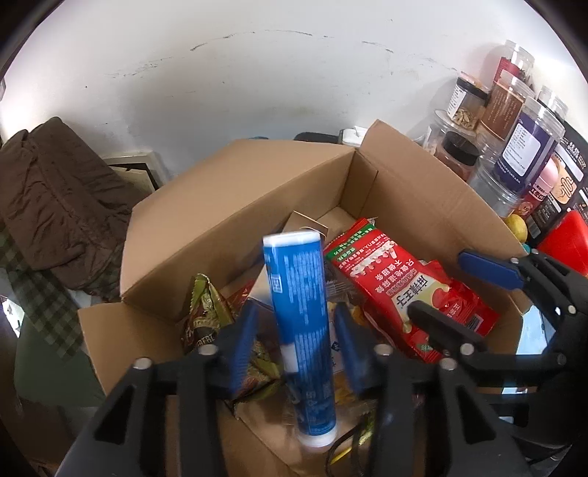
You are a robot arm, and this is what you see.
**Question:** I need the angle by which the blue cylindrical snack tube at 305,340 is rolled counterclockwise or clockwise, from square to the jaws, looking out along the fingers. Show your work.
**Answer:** Ends: upper 289,231; lower 320,446
Axis, lower to upper (right, down, forward): x=-0.14, y=-0.99, z=-0.06
Fingers: x=-0.01, y=-0.22, z=0.97
Result: 9° CCW

